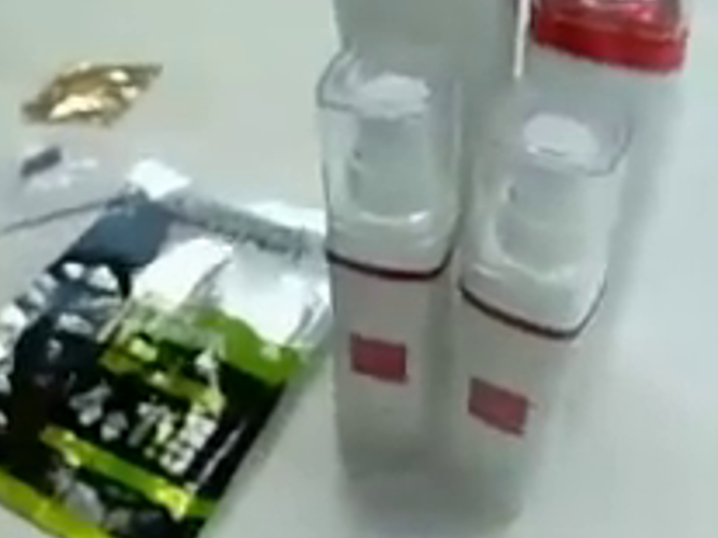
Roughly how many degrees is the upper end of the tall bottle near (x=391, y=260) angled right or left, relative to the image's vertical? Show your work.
Ends: upper (x=384, y=52); lower (x=385, y=468)
Result: 0 degrees

